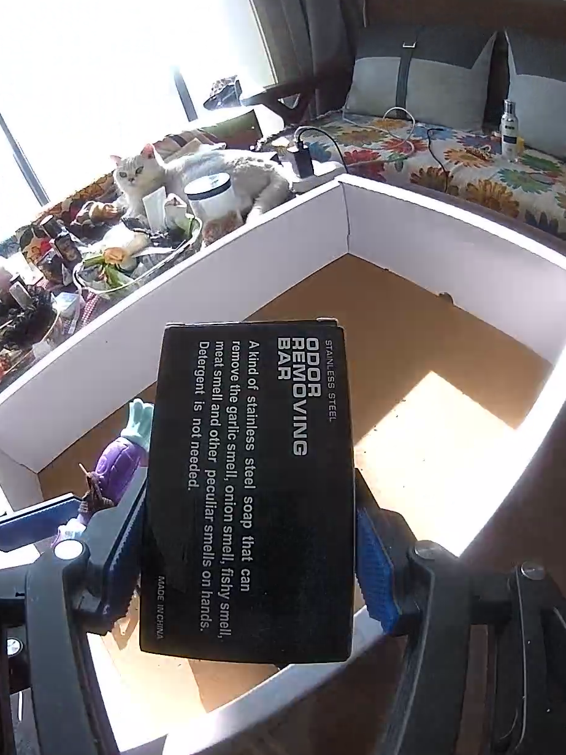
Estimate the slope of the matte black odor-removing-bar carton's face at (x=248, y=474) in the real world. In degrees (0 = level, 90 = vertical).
18°

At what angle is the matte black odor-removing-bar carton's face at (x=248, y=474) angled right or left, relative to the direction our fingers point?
Left by 5°

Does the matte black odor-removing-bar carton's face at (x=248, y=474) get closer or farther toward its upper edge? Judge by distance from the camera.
Farther

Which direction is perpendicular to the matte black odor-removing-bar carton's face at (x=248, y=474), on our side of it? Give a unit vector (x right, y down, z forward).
(0.02, -0.41, -0.91)

